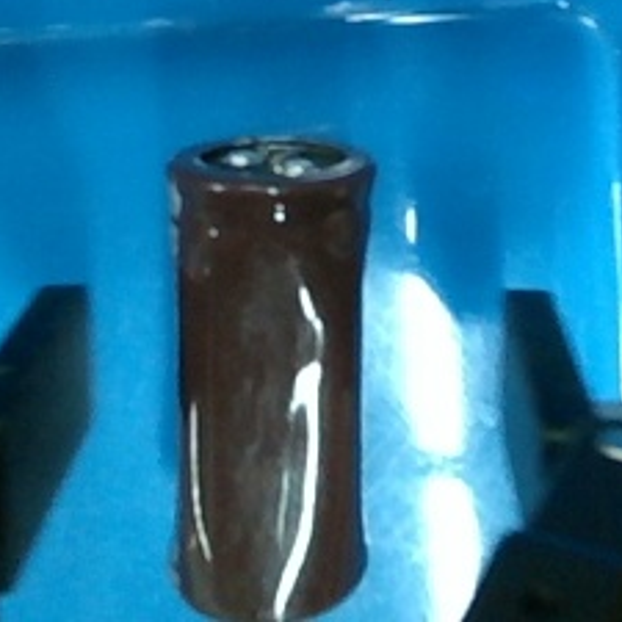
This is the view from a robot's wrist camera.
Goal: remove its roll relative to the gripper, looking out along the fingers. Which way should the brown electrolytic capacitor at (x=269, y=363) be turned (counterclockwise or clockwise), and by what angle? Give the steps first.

Ends: upper (x=268, y=139); lower (x=271, y=621)
Axis, lower to upper (right, down, forward): x=-0.01, y=-0.93, z=-0.36
Fingers: x=0.04, y=-0.39, z=0.92
Result: Turn it 1 deg counterclockwise.

